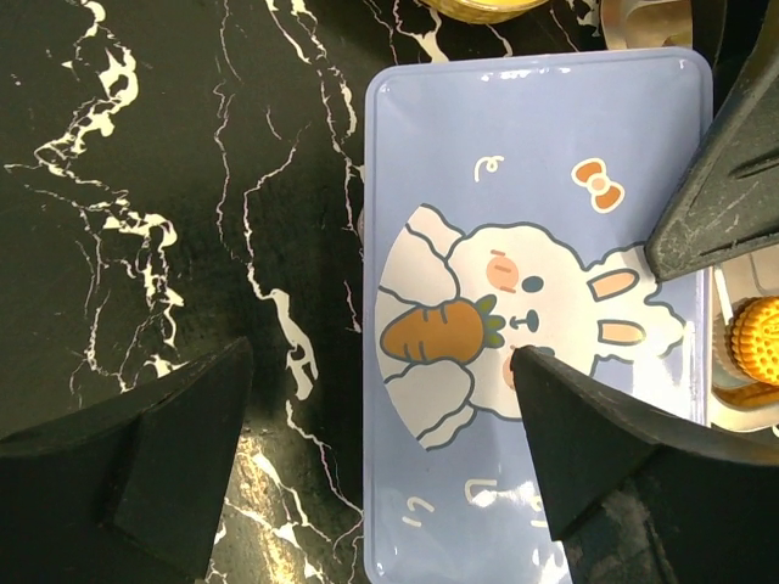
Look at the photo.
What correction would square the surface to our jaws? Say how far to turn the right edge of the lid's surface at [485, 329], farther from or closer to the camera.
turn it 9 degrees farther from the camera
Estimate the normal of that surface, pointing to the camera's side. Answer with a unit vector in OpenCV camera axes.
[-0.16, -0.03, -0.99]
